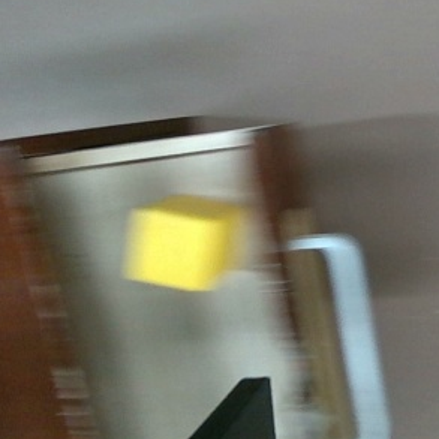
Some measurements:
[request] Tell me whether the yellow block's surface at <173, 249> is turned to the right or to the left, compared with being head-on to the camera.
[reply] left
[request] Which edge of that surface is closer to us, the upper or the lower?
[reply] upper
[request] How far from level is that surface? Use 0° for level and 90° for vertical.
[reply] 2°
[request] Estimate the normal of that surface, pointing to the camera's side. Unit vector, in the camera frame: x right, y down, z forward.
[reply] [-0.42, 0.26, -0.87]
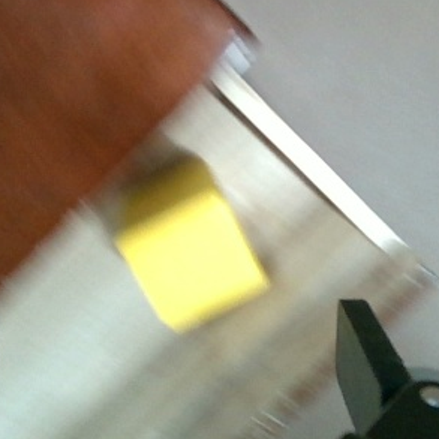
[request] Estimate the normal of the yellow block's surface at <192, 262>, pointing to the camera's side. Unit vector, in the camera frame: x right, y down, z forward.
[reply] [0.18, 0.40, -0.90]
